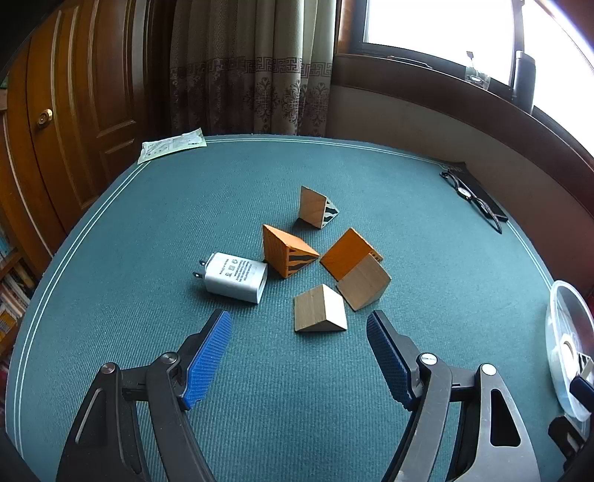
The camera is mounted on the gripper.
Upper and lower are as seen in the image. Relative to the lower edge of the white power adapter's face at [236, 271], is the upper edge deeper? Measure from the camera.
Yes.
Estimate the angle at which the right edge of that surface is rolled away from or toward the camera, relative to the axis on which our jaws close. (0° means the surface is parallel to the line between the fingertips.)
Away by 6 deg.
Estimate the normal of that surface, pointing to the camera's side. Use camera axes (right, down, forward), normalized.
[0.12, -0.70, -0.71]
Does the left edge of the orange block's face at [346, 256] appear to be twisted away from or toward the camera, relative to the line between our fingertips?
Away.
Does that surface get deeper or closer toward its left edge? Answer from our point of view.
Deeper.
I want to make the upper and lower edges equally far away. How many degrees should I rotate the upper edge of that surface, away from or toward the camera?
Turn it toward the camera by 14 deg.
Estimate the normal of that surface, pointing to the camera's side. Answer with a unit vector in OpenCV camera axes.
[-0.54, -0.29, -0.79]
